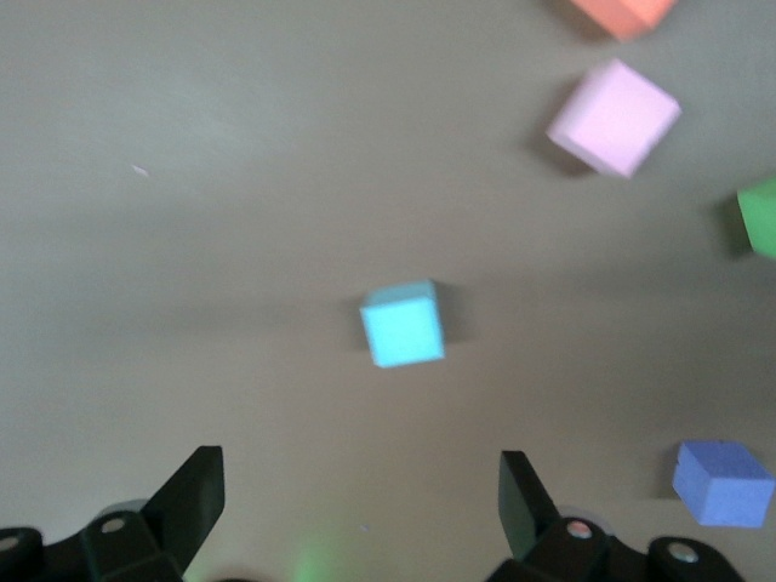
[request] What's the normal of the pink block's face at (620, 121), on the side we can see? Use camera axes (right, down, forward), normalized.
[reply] (-0.08, 0.32, -0.94)
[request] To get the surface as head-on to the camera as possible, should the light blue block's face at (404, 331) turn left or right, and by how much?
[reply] Turn it 3 degrees right.
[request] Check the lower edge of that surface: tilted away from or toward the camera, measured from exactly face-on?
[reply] Away.
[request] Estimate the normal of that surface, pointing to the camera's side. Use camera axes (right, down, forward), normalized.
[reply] (-0.08, 0.33, -0.94)
